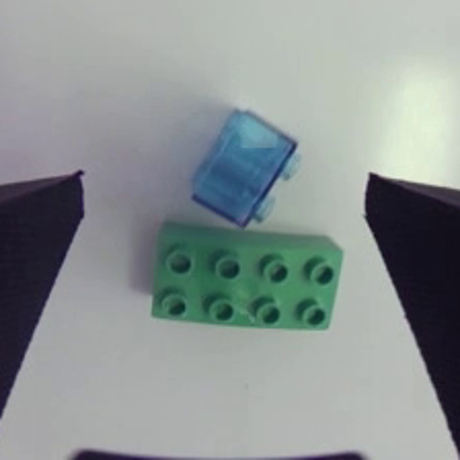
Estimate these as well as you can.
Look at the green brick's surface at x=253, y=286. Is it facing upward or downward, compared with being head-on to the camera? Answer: downward
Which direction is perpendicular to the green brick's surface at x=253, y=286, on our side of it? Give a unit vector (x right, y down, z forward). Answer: (0.04, 0.28, -0.96)
